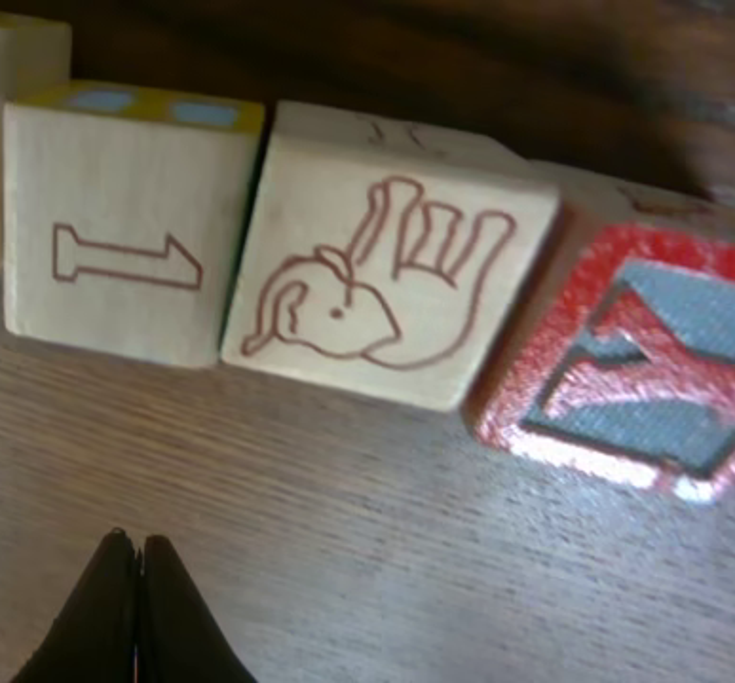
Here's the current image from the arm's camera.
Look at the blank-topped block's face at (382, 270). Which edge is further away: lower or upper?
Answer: Lower.
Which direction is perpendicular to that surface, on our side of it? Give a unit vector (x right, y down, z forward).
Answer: (0.10, 0.46, -0.88)
